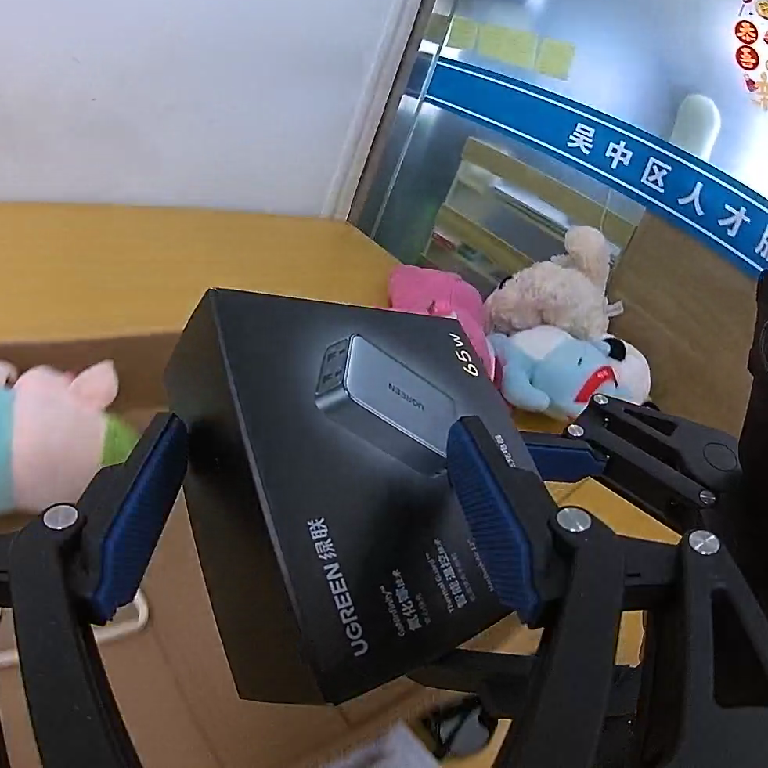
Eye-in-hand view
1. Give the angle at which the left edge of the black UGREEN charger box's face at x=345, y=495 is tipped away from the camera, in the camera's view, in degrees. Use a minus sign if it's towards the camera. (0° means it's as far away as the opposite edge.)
-35
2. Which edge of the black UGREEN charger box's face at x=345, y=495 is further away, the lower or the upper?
Upper.
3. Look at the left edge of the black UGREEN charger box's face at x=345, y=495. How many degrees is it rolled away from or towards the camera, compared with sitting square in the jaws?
Towards by 30°.
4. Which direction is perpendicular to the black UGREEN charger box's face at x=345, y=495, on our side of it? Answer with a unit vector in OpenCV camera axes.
x=0.61, y=-0.39, z=-0.69
